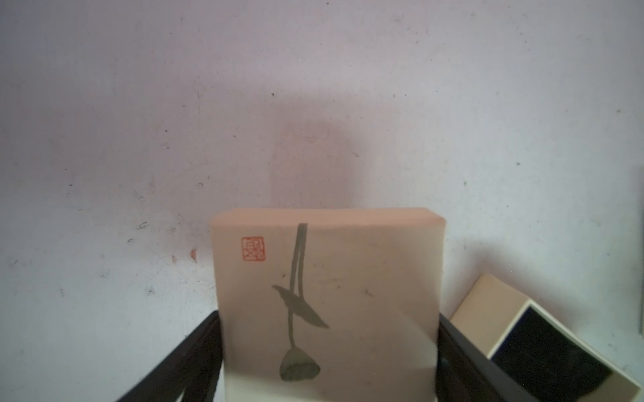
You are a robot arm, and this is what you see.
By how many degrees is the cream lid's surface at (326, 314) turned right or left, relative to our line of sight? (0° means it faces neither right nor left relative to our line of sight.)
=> Left by 4 deg
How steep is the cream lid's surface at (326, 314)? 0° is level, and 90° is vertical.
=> 7 deg
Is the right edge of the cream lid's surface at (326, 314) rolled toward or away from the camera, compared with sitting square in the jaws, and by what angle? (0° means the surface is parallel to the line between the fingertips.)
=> Toward by 4 deg
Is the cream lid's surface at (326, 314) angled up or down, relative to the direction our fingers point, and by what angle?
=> Up by 18 deg
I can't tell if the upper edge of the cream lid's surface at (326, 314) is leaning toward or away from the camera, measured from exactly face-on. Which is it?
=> Toward
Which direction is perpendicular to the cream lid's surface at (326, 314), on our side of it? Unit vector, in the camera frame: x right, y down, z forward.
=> (-0.07, 0.16, -0.98)
